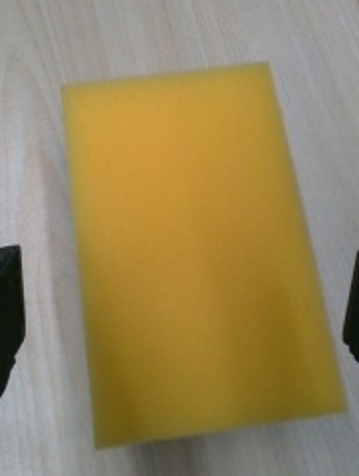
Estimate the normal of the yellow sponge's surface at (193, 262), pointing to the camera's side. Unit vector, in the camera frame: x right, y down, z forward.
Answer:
x=0.08, y=-0.22, z=-0.97
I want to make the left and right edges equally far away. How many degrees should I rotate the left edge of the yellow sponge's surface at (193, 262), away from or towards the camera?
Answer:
Turn it 6 degrees away from the camera
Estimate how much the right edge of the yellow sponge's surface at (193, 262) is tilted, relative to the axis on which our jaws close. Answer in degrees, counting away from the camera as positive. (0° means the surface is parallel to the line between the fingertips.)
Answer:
-1
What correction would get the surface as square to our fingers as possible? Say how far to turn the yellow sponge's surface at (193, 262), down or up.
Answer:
Turn it 31 degrees down
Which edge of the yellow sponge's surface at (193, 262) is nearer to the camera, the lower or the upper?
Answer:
The lower edge
